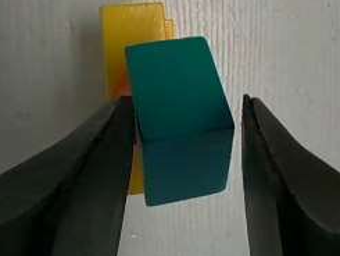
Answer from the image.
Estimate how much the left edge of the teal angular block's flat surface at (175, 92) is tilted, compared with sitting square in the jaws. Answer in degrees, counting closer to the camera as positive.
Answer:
3
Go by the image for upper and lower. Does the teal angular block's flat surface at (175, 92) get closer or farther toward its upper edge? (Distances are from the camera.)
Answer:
Farther.
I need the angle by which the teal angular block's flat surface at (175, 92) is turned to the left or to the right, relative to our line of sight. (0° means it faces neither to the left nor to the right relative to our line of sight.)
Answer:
0°.
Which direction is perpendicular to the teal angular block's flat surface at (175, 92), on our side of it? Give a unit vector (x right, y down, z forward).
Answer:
[0.00, -0.58, -0.82]
